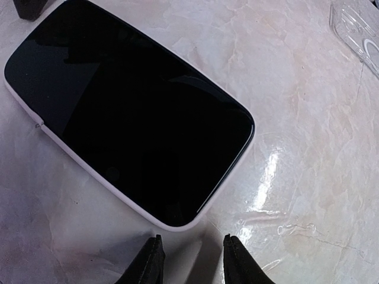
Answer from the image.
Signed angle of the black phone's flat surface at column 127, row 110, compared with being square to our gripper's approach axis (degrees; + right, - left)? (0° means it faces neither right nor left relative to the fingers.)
8

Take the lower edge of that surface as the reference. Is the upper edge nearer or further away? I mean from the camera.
Further away

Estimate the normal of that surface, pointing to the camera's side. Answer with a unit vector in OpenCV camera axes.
x=0.11, y=-0.17, z=-0.98

